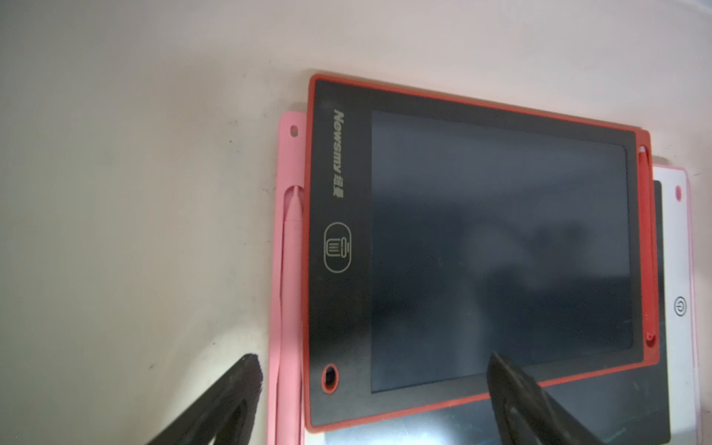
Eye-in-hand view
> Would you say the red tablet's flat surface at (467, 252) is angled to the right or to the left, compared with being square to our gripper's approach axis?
right
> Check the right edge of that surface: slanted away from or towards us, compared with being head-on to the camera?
away
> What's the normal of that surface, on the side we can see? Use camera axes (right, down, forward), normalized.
[0.21, -0.03, -0.98]
